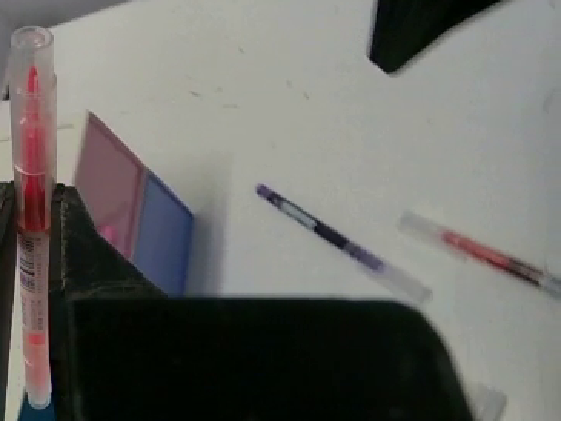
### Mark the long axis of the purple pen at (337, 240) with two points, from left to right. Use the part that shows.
(257, 186) and (427, 300)

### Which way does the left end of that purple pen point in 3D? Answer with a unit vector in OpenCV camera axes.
x=-0.71, y=-0.50, z=0.49

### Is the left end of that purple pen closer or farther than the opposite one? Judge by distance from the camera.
Farther

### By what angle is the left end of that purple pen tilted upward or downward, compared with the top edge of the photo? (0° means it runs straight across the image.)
Up by 34 degrees

